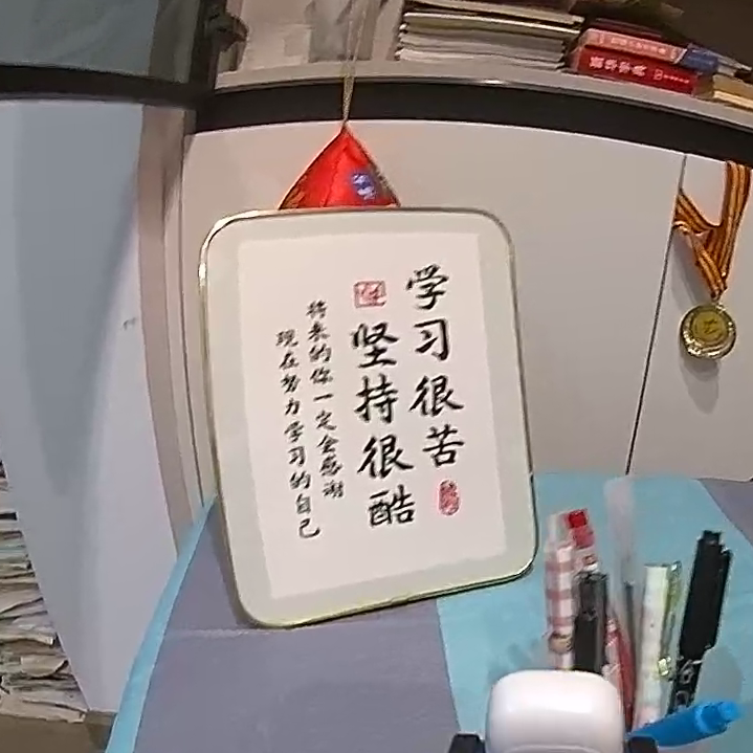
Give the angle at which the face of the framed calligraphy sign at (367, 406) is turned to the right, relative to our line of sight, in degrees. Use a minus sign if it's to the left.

12

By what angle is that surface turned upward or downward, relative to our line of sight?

6 degrees up

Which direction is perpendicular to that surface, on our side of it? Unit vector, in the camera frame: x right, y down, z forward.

x=0.22, y=-0.15, z=-0.96

